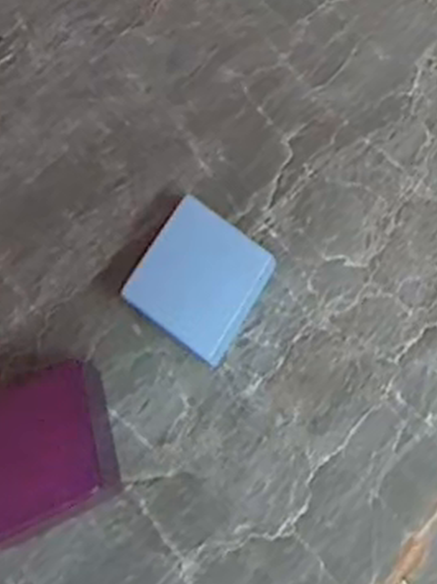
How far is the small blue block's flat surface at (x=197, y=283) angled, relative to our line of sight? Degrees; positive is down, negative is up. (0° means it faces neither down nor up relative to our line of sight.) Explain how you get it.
Normal (right, down, forward): [-0.09, -0.12, -0.99]
Result: -7
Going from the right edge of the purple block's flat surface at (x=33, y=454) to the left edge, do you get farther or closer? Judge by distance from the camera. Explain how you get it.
Normal (right, down, forward): [-0.11, -0.15, -0.98]
Result: Farther
